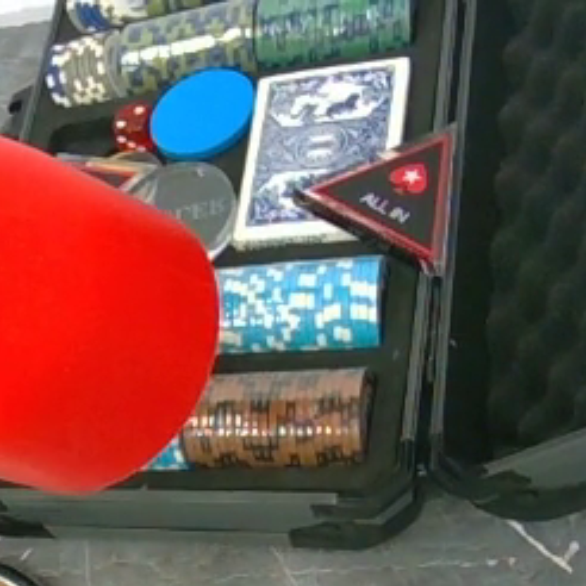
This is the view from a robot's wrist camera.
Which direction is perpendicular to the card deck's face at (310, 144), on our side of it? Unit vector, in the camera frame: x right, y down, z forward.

x=-0.20, y=-0.58, z=-0.79

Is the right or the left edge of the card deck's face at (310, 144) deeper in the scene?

left

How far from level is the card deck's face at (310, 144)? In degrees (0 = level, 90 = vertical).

1°

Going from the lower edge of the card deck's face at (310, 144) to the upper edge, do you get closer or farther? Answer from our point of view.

farther

